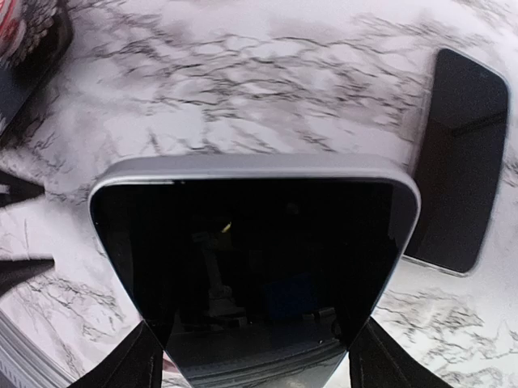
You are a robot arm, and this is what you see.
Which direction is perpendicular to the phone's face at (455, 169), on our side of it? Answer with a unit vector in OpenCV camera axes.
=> (-0.14, 0.00, -0.99)
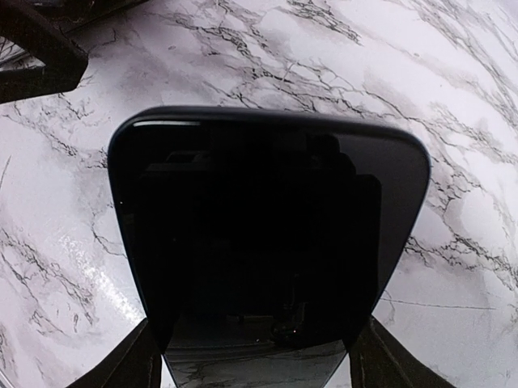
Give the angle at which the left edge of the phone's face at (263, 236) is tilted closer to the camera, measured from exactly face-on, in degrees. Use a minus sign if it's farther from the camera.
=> 3
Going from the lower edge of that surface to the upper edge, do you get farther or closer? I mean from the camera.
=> Closer.
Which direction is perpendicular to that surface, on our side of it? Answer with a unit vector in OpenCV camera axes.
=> (0.03, 0.39, -0.92)
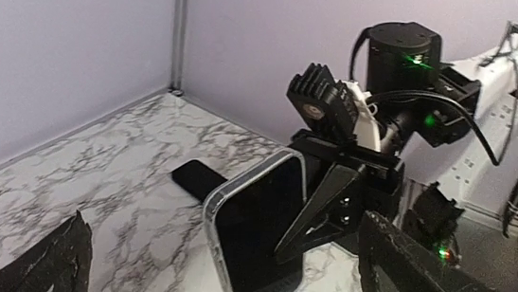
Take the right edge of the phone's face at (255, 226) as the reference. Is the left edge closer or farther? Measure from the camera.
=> Closer.
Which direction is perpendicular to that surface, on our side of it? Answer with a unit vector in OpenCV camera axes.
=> (0.59, 0.29, -0.75)
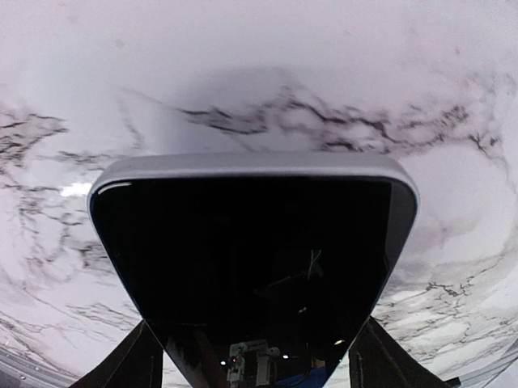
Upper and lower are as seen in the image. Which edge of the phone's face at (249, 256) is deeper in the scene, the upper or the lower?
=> Lower.
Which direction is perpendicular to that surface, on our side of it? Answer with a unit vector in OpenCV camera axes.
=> (0.02, 0.57, -0.82)
